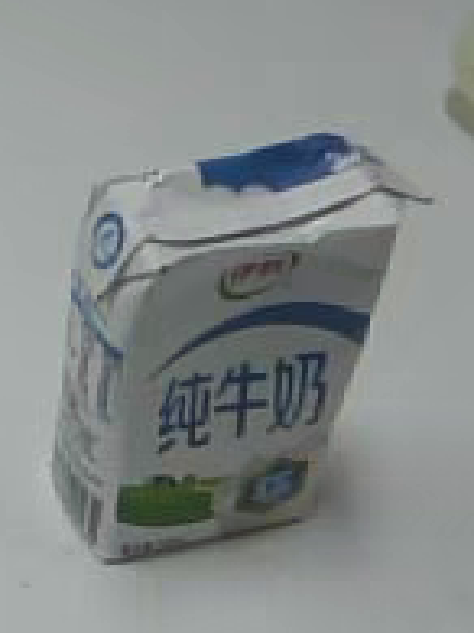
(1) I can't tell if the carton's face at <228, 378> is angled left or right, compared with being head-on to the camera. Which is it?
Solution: Right
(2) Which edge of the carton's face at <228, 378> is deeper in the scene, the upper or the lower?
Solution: Lower
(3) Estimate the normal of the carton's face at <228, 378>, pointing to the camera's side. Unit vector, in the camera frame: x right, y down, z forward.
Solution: (0.43, 0.59, -0.68)
